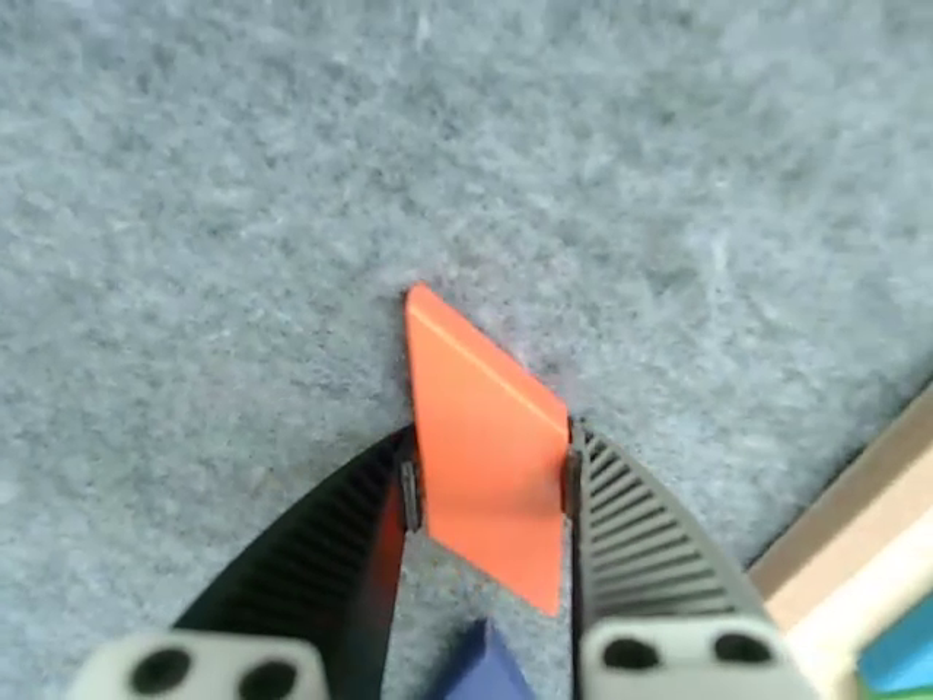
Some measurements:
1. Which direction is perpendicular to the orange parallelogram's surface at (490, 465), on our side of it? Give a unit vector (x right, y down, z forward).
(-0.11, 0.56, -0.82)
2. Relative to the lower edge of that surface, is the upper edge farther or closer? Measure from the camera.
Closer
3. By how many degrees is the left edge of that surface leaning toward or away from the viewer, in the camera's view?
Away by 6°
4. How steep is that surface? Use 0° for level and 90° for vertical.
2°
